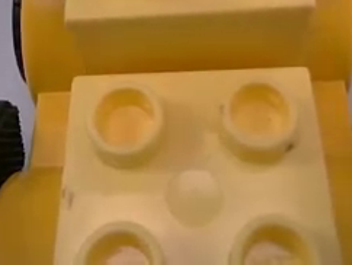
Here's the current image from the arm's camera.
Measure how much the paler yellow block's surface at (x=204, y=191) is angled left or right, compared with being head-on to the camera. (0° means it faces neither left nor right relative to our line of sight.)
Left by 3°

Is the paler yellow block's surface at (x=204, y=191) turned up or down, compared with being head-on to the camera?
Up

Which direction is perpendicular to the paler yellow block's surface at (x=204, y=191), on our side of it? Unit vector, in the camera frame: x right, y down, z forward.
[-0.09, -0.39, -0.92]

